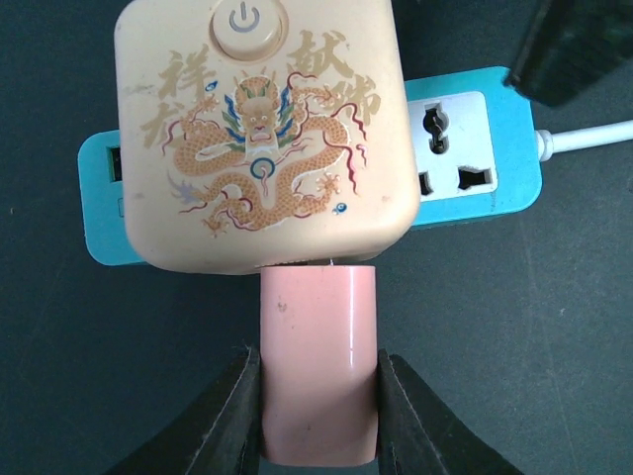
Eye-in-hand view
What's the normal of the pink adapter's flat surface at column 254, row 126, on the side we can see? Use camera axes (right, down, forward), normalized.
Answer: (-0.06, -0.09, -0.99)
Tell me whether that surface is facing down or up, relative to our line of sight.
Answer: up
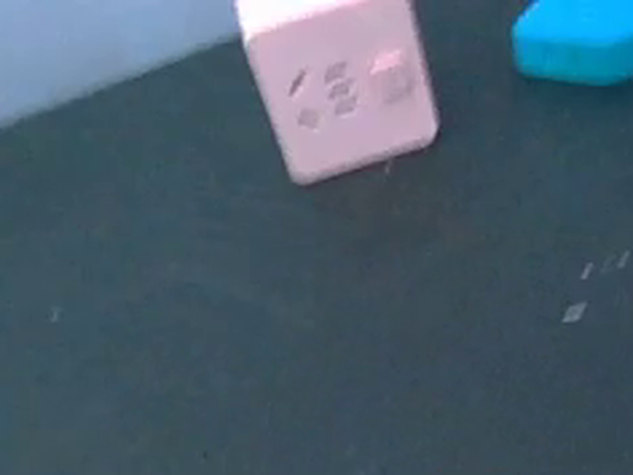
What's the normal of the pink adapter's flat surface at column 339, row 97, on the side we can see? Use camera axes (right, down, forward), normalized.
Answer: (0.11, 0.50, -0.86)
